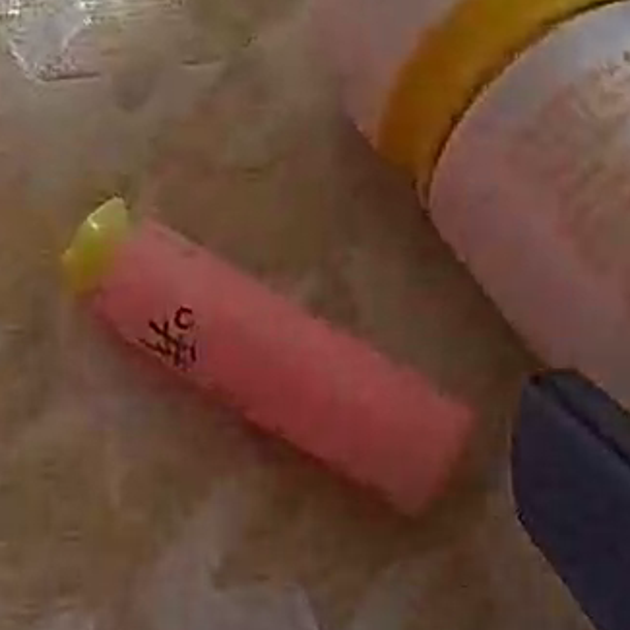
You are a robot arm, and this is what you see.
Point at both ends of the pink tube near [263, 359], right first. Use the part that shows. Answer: [457, 476] and [71, 239]
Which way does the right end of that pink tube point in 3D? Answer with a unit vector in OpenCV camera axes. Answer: x=0.84, y=0.50, z=-0.21
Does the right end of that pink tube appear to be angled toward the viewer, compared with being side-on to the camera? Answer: Yes.
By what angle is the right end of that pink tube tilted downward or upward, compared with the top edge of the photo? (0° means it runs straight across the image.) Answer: 32° down.
